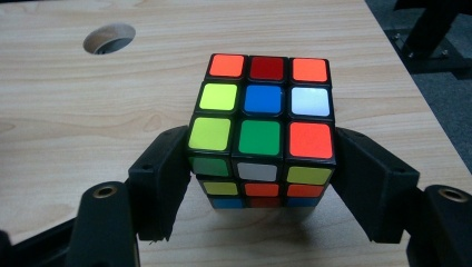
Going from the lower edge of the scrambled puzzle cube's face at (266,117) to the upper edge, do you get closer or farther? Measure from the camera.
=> Farther.
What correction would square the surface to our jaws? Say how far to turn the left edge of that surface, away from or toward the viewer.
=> Turn it toward the viewer by 3 degrees.
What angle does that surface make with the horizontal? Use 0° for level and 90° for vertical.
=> 4 degrees.
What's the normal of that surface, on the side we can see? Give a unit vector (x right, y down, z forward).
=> x=-0.03, y=-0.50, z=-0.86
